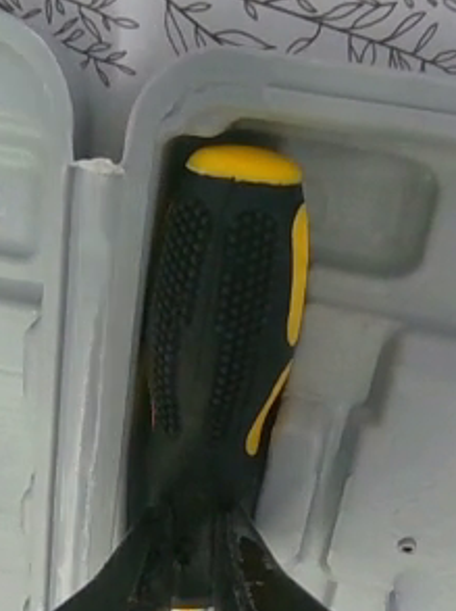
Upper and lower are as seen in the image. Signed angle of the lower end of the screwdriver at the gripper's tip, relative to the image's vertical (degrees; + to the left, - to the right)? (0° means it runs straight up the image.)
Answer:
7
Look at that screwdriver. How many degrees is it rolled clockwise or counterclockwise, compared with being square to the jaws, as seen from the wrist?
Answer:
6 deg CW
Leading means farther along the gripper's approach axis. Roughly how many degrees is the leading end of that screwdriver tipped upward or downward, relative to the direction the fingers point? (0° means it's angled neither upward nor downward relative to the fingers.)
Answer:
72 deg up
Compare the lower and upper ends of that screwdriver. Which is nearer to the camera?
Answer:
upper
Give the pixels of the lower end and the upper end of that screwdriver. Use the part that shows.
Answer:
(195, 530) and (245, 145)
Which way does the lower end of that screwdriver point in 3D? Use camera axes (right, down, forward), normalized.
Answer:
[-0.12, 0.91, 0.39]
